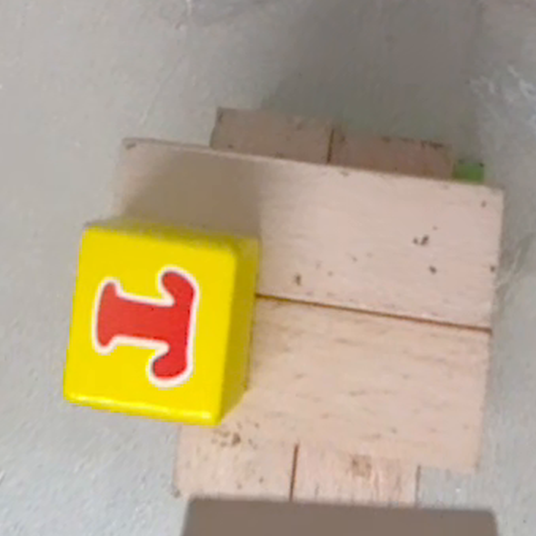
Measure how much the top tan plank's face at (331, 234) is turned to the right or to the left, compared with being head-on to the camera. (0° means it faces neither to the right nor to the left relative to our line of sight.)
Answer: 8° to the left
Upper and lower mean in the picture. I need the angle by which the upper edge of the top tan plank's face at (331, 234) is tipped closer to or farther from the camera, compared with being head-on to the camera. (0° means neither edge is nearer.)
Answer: 4° closer to the camera
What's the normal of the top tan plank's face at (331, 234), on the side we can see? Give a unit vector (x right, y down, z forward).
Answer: (-0.20, 0.09, -0.98)
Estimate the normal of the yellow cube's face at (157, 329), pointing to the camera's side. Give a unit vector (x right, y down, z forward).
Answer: (-0.21, 0.10, -0.97)
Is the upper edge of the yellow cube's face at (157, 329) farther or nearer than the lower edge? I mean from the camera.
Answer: Nearer
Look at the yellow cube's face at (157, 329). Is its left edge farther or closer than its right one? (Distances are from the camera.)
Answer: Farther
